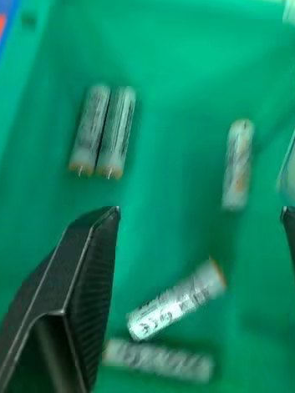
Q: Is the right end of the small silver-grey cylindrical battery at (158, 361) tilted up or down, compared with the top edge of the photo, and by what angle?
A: 12° down
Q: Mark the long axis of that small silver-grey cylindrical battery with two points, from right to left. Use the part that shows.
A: (213, 372) and (104, 349)
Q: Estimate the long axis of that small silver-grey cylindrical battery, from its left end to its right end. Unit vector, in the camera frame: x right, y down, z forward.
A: x=0.98, y=0.21, z=-0.01
